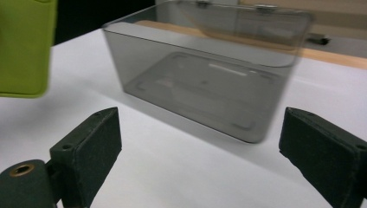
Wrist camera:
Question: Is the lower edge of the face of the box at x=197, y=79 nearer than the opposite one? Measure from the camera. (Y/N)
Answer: N

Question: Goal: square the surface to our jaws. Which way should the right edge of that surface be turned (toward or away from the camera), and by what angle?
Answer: turn it away from the camera by 32°

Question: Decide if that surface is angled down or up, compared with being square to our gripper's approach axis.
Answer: down

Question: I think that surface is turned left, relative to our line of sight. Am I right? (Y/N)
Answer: Y

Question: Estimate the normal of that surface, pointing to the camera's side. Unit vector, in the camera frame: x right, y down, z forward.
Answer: (-0.53, 0.58, -0.62)

